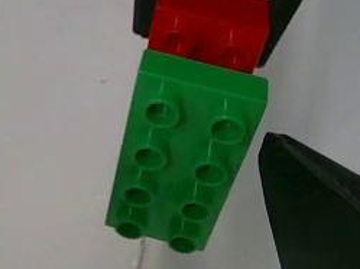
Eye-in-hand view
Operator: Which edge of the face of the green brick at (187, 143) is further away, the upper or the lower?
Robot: Lower.
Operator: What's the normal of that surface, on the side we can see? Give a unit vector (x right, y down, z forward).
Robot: (-0.16, 0.57, -0.80)
